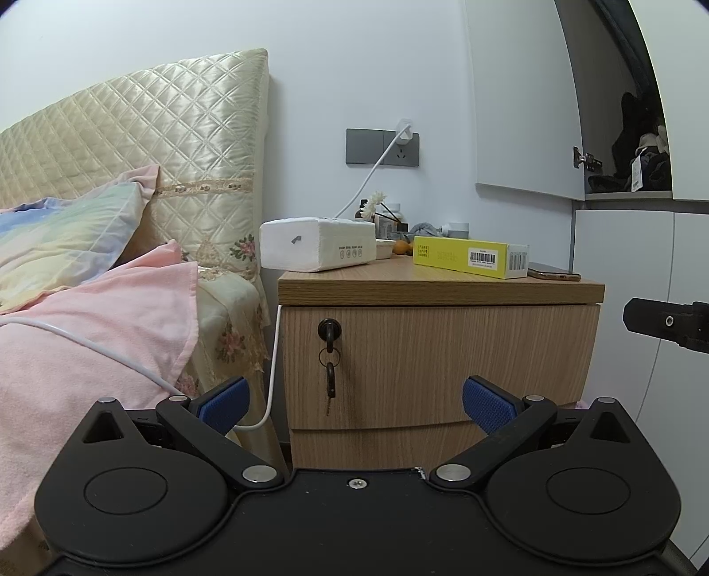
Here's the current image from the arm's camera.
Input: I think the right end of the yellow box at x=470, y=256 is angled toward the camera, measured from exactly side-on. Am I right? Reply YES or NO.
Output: YES
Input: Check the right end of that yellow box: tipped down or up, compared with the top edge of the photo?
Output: down
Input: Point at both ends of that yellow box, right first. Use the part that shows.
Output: x=527, y=266 and x=413, y=248
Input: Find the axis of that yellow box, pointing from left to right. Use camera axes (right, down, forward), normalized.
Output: (0.51, 0.18, -0.84)
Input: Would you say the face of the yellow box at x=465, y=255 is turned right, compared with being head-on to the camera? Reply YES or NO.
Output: NO
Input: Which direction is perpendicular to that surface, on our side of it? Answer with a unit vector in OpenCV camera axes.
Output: (-0.87, 0.05, -0.49)
